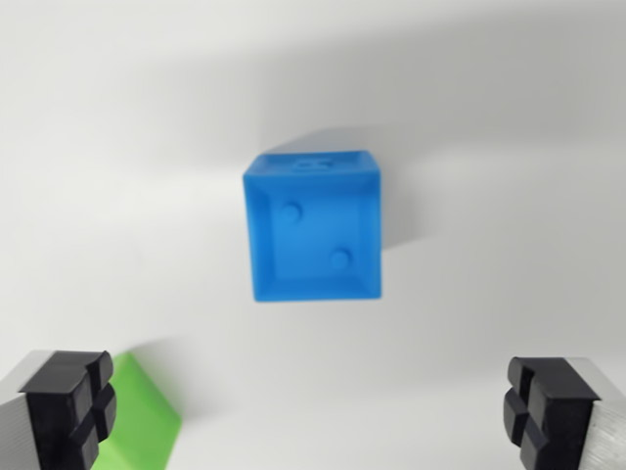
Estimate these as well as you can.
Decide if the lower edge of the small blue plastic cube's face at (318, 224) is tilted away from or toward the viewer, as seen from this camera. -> away from the viewer
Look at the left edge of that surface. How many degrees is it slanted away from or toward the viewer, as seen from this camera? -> 1° toward the viewer
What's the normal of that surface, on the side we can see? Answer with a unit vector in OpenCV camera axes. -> [0.01, 0.29, -0.96]
